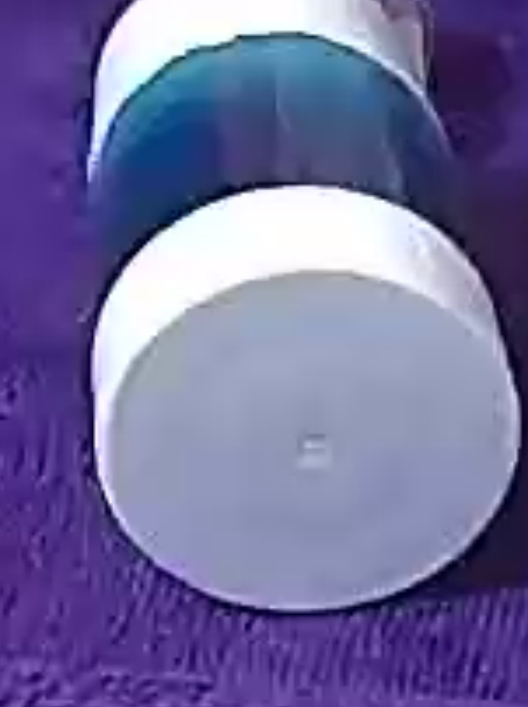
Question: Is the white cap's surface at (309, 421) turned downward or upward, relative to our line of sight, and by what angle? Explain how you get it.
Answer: Normal (right, down, forward): (0.06, 0.48, -0.88)
Result: downward by 30 degrees

